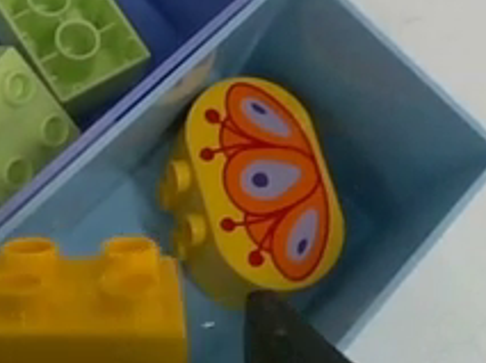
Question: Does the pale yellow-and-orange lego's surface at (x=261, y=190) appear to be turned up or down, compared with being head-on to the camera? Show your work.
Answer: Normal (right, down, forward): [0.28, -0.32, -0.90]
Result: Up

